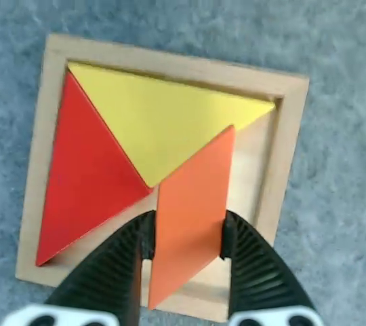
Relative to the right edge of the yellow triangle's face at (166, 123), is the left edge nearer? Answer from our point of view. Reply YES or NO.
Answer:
NO
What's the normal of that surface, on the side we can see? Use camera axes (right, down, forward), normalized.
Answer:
x=-0.09, y=0.06, z=-0.99
